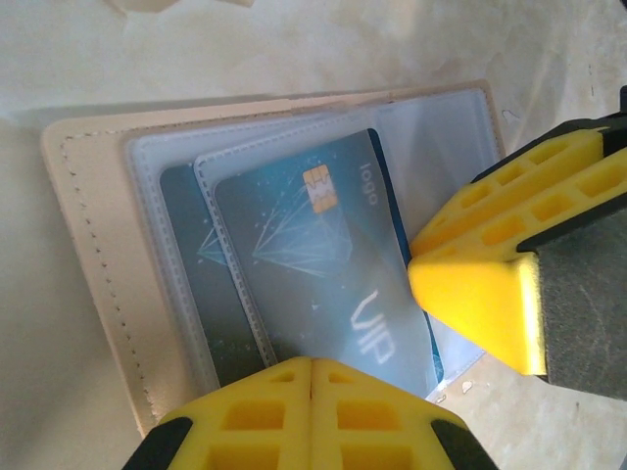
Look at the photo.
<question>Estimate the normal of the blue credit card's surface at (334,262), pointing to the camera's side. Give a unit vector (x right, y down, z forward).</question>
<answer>(0.57, -0.11, -0.81)</answer>
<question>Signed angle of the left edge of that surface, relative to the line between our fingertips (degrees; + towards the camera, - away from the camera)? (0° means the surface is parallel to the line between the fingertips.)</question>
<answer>34</answer>
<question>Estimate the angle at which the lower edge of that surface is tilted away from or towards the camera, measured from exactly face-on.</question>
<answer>4° towards the camera</answer>
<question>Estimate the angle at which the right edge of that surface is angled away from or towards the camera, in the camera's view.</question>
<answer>38° away from the camera</answer>
